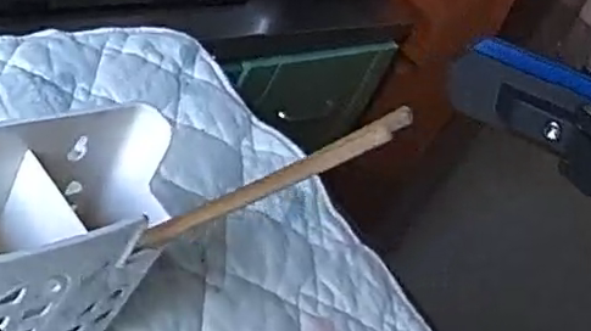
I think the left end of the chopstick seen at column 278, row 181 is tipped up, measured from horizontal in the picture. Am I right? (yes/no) no
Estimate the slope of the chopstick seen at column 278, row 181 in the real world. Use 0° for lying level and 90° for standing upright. 59°
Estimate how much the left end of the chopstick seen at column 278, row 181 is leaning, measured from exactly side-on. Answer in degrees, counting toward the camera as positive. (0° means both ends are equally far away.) -22
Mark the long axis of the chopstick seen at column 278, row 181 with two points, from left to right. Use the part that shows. column 138, row 242 and column 413, row 114
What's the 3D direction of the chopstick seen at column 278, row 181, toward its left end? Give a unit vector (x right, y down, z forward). (-0.86, 0.38, 0.33)
